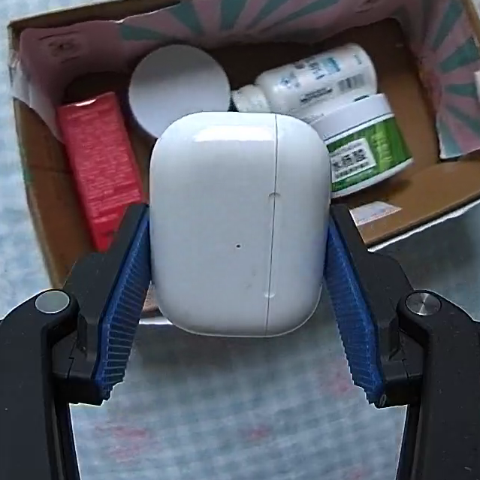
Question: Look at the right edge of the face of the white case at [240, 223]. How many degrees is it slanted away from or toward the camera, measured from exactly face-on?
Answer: 1 deg away

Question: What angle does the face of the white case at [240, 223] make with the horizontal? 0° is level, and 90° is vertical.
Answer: 14 deg

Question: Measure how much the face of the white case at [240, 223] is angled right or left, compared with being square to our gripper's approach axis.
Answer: 0 deg

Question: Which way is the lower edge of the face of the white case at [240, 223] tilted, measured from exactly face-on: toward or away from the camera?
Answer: away

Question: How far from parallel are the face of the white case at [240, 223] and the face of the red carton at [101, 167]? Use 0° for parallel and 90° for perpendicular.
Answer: 14 deg

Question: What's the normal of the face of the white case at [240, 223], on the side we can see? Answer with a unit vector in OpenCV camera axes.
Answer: (0.01, 0.24, -0.97)

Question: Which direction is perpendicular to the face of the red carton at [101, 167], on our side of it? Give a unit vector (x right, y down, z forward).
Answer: (0.16, 0.05, -0.99)

